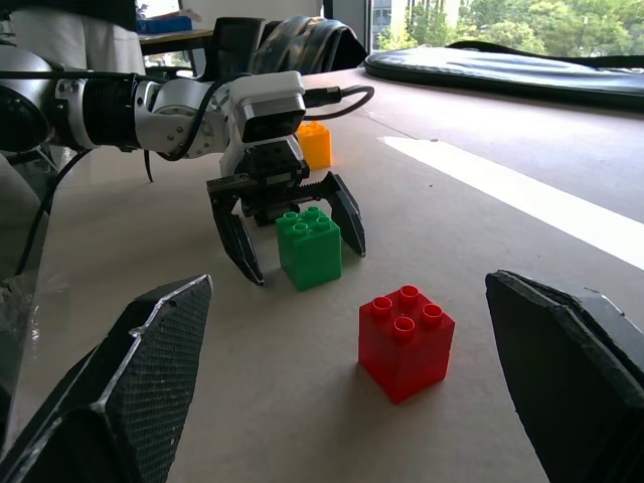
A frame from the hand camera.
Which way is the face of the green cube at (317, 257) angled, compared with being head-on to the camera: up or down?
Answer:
Down.
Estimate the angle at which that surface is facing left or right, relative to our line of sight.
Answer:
Right by 26°.
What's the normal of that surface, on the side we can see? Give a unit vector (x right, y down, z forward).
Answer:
x=0.41, y=0.38, z=-0.83
